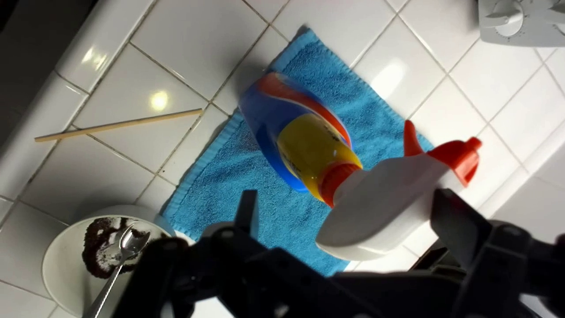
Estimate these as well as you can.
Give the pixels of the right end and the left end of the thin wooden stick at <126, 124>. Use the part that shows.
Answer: <202, 110> and <35, 140>
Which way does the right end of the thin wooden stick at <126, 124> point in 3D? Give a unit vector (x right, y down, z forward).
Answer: x=0.97, y=-0.20, z=0.15
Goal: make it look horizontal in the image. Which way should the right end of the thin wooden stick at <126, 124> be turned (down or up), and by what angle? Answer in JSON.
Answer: {"turn": "down", "degrees": 10}
